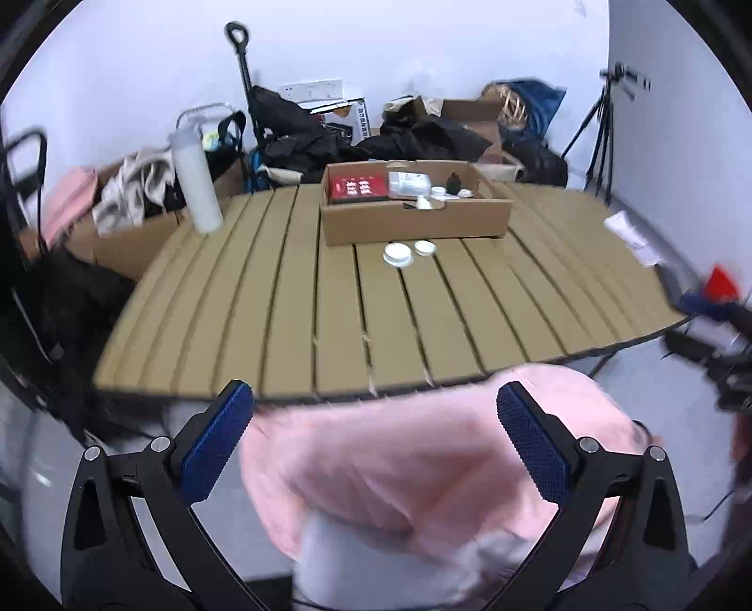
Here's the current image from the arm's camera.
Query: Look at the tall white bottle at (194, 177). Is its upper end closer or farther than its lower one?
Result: Closer.
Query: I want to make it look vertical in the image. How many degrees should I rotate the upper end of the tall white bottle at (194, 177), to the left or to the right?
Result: Turn it right by 16°.
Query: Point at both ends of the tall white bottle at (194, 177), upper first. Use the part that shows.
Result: (180, 122) and (212, 232)
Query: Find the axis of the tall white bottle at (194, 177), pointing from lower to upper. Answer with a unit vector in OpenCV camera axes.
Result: (0.00, -0.68, -0.73)
